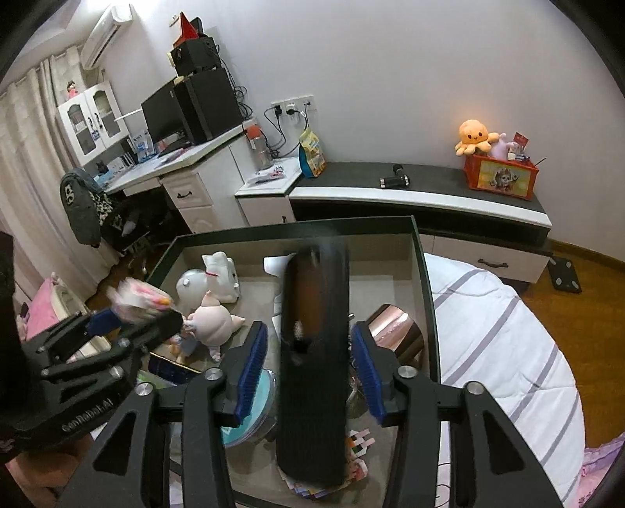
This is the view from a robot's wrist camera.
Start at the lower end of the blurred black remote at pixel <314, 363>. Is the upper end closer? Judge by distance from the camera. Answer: Nope
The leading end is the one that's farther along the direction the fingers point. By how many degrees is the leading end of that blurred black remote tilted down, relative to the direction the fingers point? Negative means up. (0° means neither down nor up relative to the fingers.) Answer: -36
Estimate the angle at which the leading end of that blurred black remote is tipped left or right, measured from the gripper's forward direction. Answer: Right by 2 degrees
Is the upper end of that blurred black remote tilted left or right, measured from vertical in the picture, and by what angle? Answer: Right by 1 degree
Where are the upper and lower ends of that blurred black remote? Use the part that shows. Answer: <315, 235> and <310, 487>
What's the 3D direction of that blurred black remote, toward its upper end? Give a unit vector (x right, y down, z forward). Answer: [0.02, -0.74, 0.68]
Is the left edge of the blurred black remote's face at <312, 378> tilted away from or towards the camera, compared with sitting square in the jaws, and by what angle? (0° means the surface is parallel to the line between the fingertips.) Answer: Away by 5 degrees
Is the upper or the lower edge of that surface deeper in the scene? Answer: Upper
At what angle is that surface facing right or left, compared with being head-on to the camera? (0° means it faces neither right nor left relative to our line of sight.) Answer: Left by 4 degrees
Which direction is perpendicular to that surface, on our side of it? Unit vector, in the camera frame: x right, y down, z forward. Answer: [-0.07, -0.68, -0.73]
